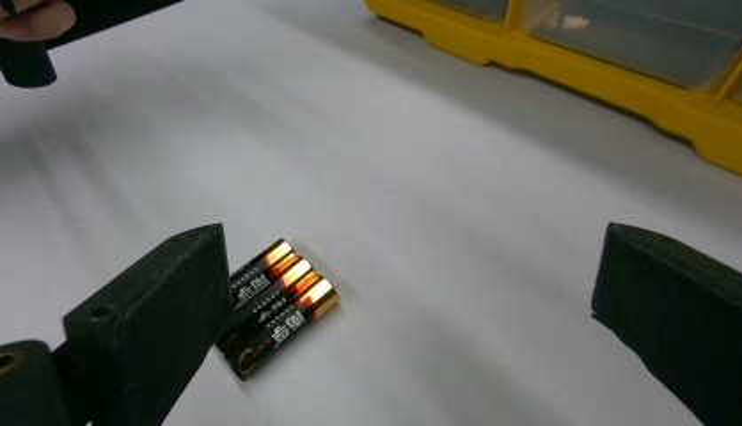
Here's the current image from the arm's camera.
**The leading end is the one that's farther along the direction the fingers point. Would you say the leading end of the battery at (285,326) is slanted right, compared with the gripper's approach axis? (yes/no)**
yes

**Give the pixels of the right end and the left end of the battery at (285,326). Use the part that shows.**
(333,285) and (233,370)

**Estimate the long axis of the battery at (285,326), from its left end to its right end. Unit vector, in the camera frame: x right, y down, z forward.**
[0.73, -0.59, 0.36]

